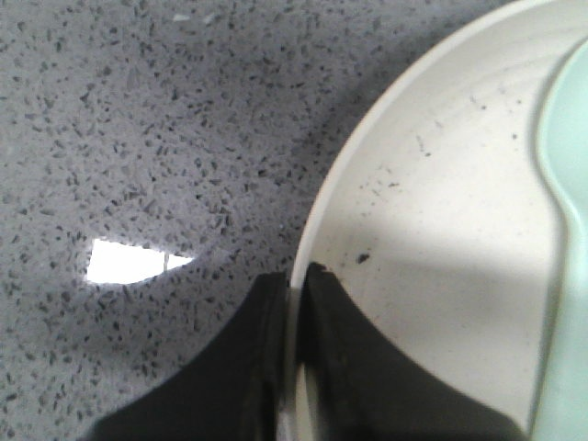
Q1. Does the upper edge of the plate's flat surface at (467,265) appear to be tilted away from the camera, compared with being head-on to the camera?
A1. No.

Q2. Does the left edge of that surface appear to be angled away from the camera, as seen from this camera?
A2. No.

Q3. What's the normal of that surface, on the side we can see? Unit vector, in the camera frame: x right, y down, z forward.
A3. (0.08, 0.16, -0.98)

